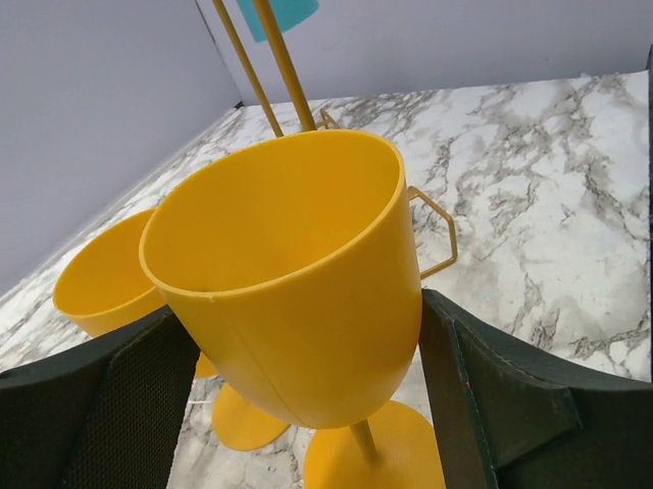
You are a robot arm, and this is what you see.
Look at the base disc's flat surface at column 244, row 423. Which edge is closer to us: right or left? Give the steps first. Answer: Normal (right, down, forward): [-0.32, -0.70, -0.64]
Result: Right.
